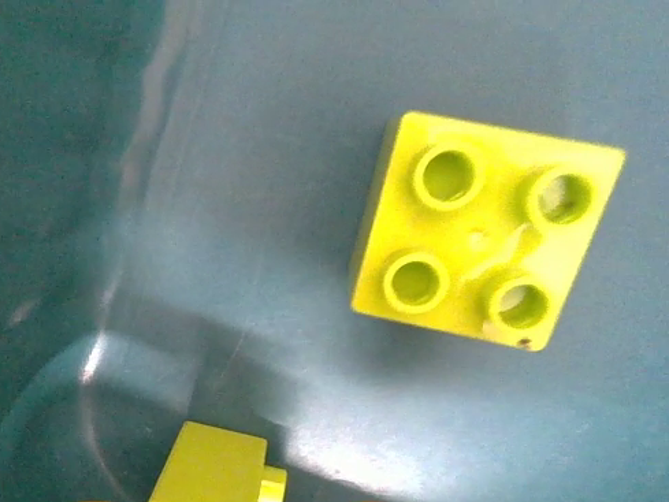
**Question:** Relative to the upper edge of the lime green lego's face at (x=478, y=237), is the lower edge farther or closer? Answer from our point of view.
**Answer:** farther

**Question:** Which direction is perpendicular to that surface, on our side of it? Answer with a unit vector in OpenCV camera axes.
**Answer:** [0.03, 0.18, -0.98]

